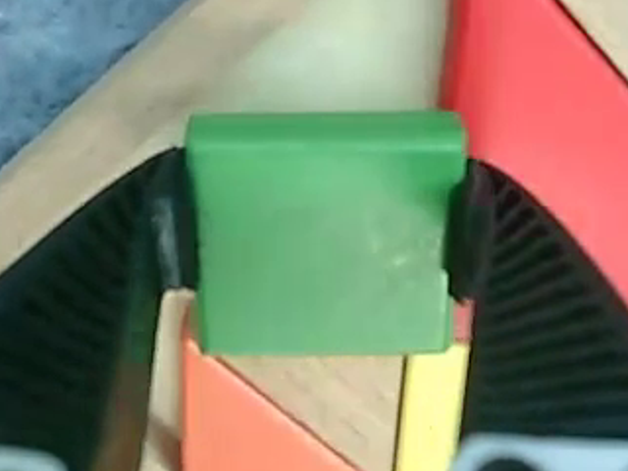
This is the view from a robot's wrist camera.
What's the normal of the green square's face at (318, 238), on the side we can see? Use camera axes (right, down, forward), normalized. [0.01, 0.56, -0.83]
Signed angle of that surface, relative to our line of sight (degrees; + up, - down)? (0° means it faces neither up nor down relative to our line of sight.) -34
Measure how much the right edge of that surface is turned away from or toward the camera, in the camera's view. 1° away from the camera.
